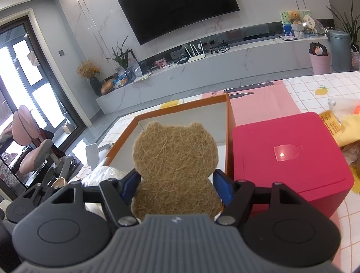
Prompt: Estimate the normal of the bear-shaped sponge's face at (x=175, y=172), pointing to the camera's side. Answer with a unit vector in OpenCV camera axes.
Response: [-0.03, -0.18, -0.98]

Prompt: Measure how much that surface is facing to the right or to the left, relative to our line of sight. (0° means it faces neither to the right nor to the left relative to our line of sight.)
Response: Left by 3°

